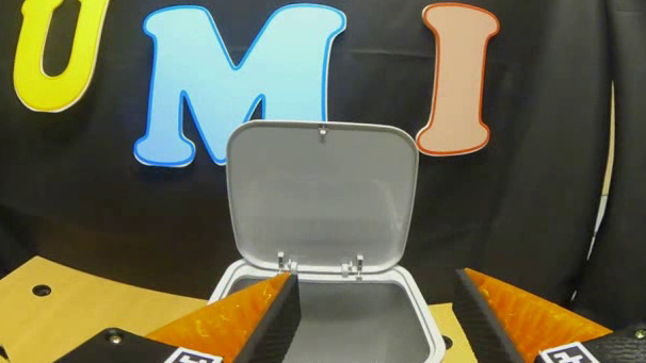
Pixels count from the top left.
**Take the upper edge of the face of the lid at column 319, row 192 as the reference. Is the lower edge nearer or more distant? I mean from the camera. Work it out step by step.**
Normal (right, down, forward): [-0.04, 0.43, -0.90]
Result: more distant

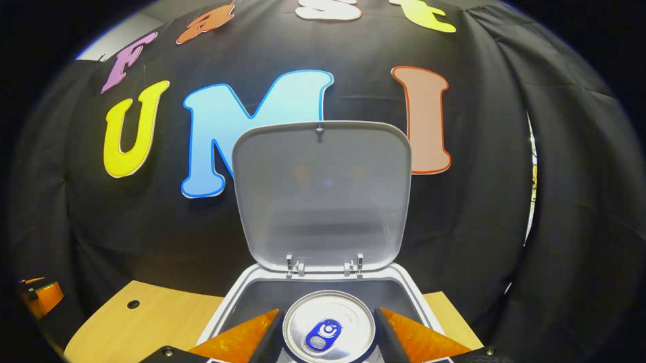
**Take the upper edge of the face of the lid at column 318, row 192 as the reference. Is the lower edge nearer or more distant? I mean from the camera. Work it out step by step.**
Normal (right, down, forward): [-0.03, 0.26, -0.97]
Result: more distant

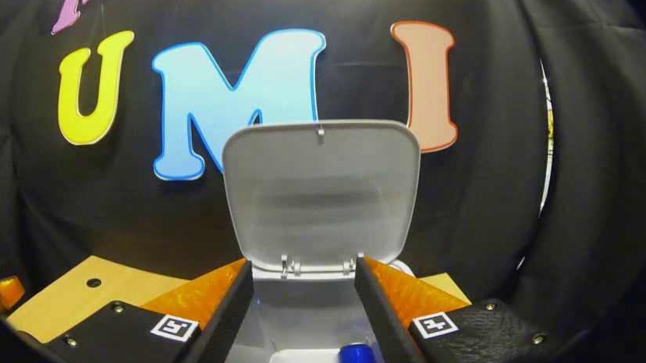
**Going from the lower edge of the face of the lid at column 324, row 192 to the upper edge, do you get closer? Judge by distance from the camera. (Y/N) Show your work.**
Normal (right, down, forward): [0.02, 0.44, -0.90]
Result: Y

